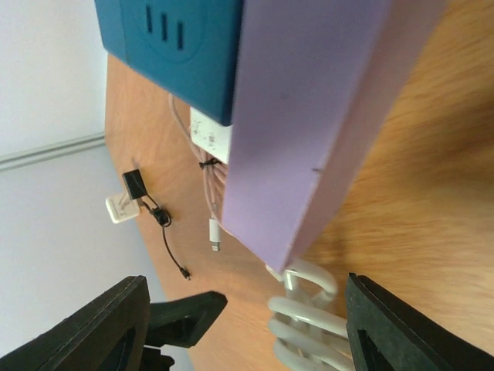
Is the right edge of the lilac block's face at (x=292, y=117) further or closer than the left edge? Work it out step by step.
Normal (right, down, forward): (-0.68, 0.43, -0.60)
Result: closer

